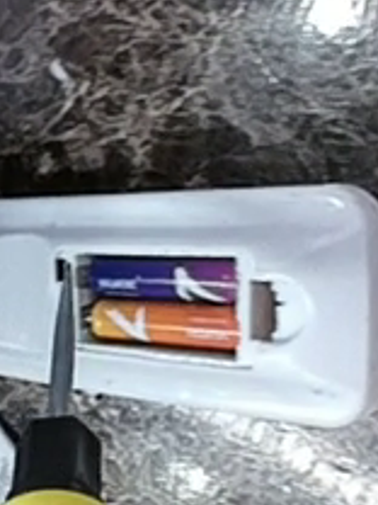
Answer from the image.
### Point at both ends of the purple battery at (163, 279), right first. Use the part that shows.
(237, 281) and (90, 276)

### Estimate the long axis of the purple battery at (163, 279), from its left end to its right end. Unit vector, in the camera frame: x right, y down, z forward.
x=0.84, y=0.01, z=-0.55

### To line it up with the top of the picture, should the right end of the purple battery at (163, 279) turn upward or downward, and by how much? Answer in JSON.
{"turn": "up", "degrees": 2}

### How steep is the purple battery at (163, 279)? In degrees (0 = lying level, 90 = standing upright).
1 degree

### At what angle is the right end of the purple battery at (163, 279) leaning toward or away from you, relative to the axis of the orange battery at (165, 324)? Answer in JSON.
{"direction": "away", "degrees": 2}

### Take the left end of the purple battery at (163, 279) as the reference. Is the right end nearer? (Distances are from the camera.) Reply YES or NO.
YES

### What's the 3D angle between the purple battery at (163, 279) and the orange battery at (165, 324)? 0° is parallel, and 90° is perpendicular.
2 degrees

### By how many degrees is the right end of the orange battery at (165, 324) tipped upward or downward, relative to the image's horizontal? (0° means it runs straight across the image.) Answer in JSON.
{"direction": "down", "degrees": 4}

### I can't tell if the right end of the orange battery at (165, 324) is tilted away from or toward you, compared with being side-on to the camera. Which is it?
toward

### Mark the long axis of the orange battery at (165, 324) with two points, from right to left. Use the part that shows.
(239, 329) and (90, 318)

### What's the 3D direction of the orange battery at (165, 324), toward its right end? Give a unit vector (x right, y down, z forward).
x=0.82, y=0.01, z=-0.57

